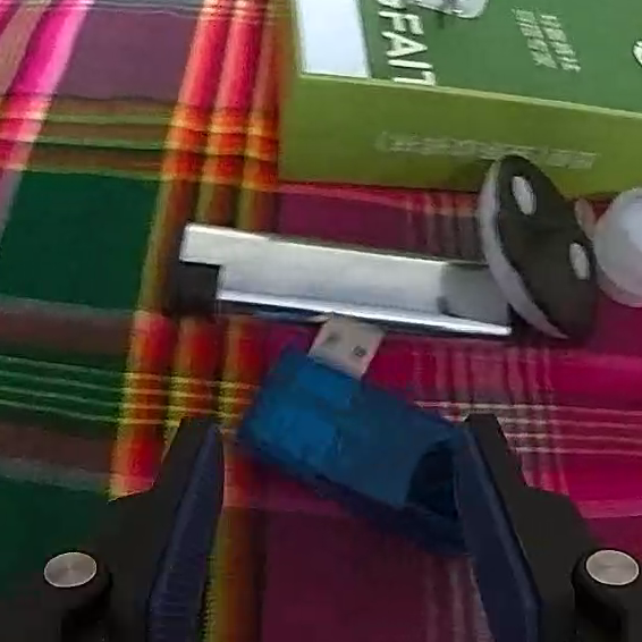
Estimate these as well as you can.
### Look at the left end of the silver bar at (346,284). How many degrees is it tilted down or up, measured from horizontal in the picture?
Up by 9 degrees

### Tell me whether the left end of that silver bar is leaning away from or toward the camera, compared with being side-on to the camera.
Toward the camera

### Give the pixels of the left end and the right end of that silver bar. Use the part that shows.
(179,258) and (513,309)

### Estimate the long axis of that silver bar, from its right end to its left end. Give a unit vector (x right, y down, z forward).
(-0.98, -0.14, -0.16)

